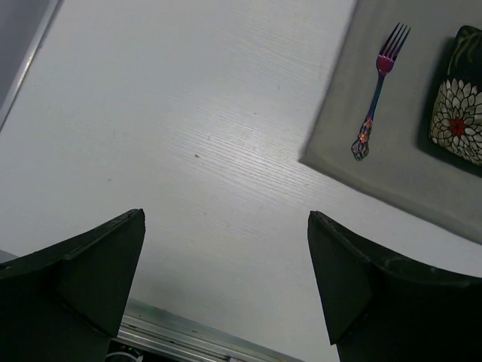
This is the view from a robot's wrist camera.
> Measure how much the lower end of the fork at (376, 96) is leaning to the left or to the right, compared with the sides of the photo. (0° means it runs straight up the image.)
left by 17°
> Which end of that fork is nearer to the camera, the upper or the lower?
lower
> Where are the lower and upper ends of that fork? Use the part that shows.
(357, 160) and (398, 22)
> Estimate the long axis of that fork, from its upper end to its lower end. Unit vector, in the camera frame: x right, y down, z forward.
[-0.32, 0.94, -0.10]
